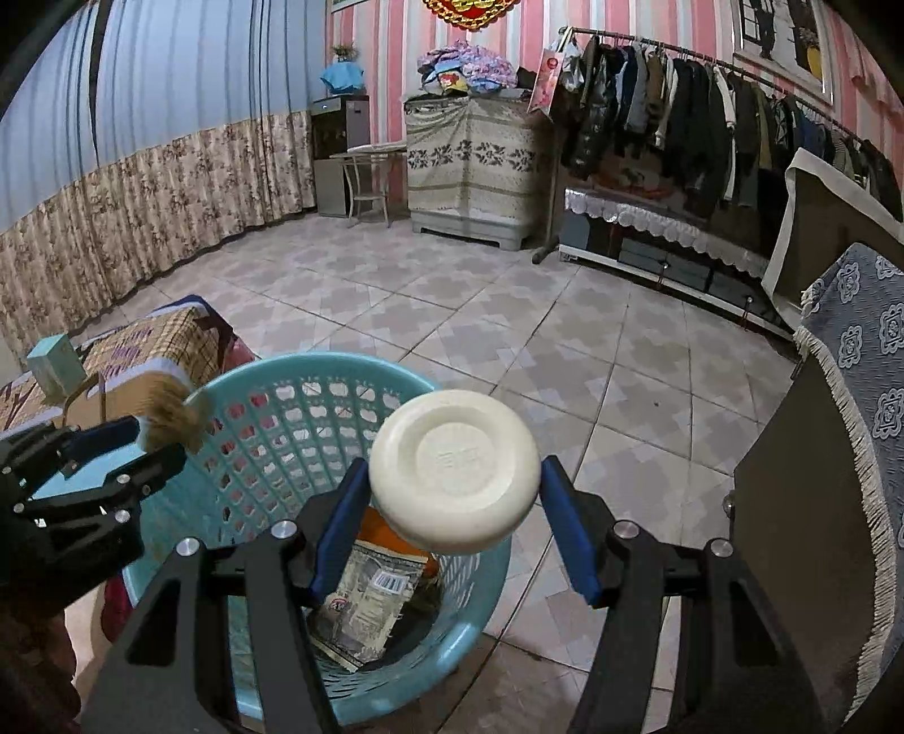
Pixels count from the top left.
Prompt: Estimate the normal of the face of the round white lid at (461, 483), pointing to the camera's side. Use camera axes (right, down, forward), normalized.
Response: [0.03, -0.71, -0.70]

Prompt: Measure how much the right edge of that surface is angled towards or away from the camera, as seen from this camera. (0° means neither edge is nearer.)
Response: 3° away from the camera

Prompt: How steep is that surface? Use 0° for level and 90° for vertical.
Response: 6°

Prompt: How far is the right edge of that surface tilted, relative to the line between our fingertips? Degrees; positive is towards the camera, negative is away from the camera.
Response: -2

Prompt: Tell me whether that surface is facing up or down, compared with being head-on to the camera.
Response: Up

